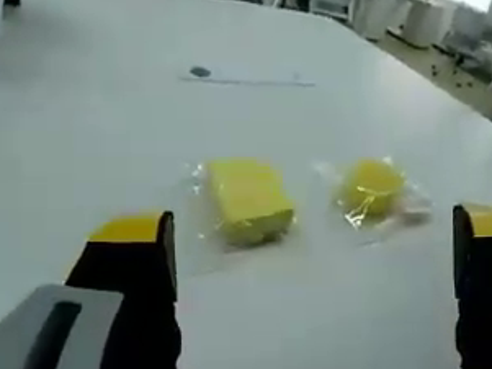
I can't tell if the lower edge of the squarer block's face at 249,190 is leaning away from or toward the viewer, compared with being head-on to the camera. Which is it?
Toward the viewer
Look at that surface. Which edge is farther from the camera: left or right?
The right edge
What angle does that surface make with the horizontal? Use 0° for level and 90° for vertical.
1 deg
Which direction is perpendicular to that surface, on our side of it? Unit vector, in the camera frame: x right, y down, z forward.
(0.23, -0.72, -0.66)
